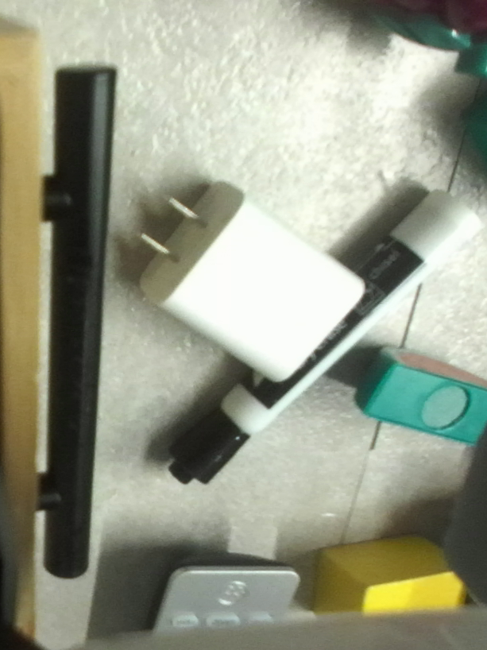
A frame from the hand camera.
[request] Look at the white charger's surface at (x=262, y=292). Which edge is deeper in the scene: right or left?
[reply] The right edge
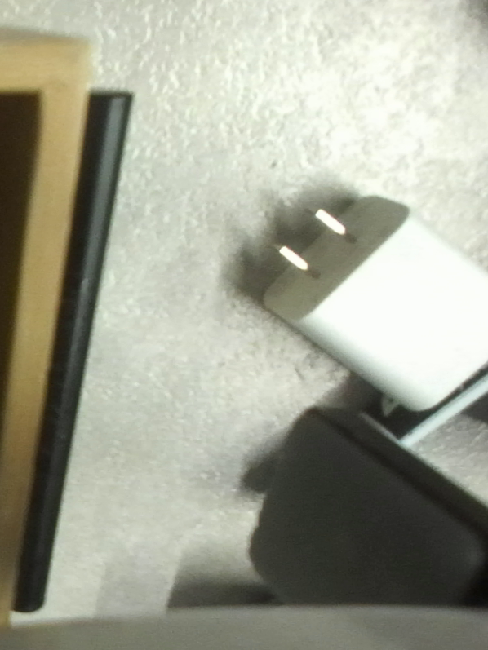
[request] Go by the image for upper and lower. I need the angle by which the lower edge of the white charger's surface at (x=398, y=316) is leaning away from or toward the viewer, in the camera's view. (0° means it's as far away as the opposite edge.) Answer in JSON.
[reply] {"direction": "away", "degrees": 24}
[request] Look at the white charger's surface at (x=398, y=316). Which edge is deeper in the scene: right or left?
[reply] The right edge
